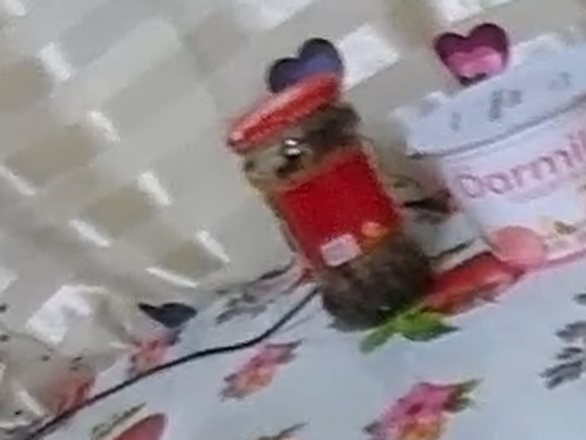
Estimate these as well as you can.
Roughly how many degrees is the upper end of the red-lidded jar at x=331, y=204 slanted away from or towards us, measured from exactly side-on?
16° towards.
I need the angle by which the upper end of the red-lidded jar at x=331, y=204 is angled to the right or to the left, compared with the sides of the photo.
29° left.
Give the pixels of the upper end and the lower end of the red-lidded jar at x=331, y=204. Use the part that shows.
x=272, y=96 and x=392, y=313
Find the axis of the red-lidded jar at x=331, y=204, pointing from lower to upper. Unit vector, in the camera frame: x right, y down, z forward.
[-0.50, -0.82, -0.27]
